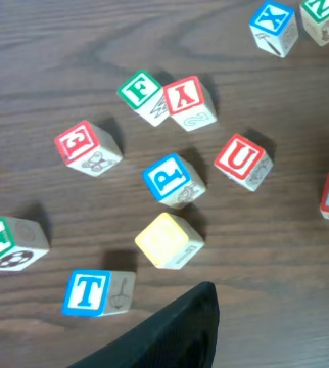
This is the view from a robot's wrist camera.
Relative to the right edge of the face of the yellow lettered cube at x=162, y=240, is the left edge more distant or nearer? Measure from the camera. more distant
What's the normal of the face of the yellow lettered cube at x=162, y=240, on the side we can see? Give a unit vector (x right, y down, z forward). [-0.45, -0.26, -0.85]
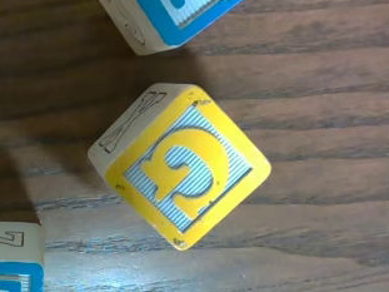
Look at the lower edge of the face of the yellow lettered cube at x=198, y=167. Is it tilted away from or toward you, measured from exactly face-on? away from me
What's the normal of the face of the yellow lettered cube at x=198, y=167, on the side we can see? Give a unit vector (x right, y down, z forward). [0.36, 0.17, -0.92]
